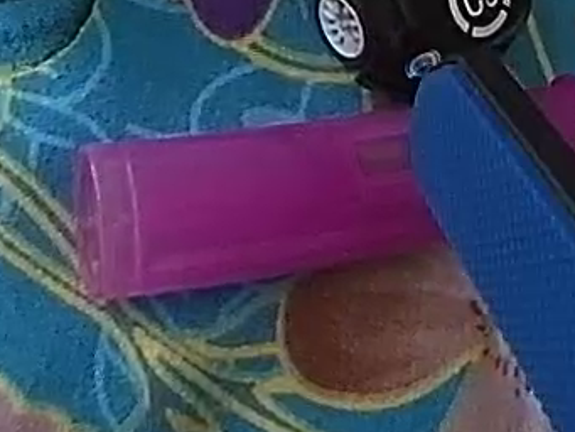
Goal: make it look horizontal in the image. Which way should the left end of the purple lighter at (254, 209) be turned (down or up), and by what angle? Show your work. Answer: Ends: left (76, 235); right (430, 173)
Result: Turn it 10° up
